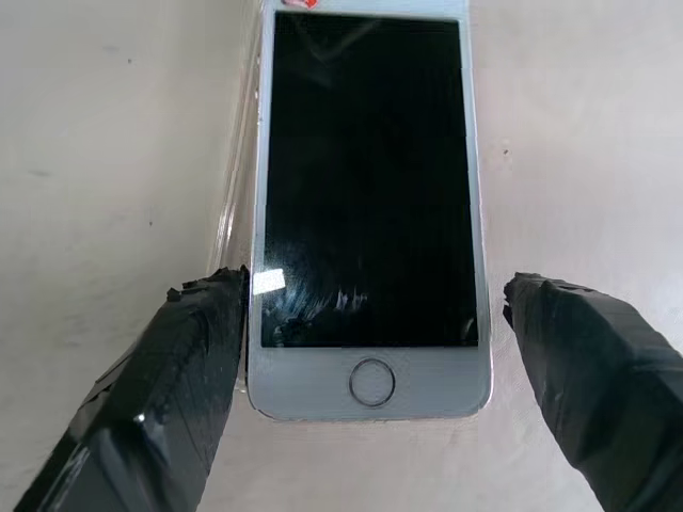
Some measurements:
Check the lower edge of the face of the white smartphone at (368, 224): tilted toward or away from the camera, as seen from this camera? Toward
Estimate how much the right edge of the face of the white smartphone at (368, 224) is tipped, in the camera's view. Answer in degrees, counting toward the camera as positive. -10
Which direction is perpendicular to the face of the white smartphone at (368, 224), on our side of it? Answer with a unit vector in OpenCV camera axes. x=0.10, y=-0.16, z=-0.98
